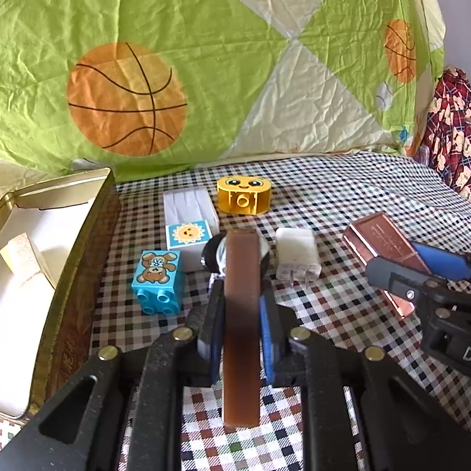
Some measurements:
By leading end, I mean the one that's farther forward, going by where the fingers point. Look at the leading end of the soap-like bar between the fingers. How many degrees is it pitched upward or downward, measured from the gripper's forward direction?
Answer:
50 degrees up
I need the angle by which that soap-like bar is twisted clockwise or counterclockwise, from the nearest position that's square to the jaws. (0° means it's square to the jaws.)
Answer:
2 degrees CW
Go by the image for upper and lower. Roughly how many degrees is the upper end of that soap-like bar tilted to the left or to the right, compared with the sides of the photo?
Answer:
2 degrees right
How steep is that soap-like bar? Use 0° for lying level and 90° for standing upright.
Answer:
29 degrees
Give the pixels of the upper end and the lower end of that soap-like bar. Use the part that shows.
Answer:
column 245, row 229 and column 238, row 427
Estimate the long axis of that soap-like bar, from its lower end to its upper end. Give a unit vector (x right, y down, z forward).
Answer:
x=0.04, y=-0.93, z=0.37
